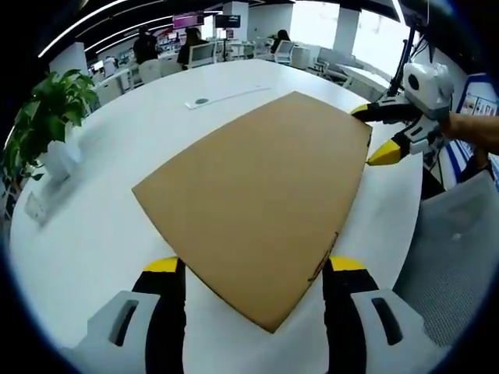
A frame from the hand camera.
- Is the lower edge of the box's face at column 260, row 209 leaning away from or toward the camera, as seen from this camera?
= toward
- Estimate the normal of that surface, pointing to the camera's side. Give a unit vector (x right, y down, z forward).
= [0.05, -0.59, -0.81]
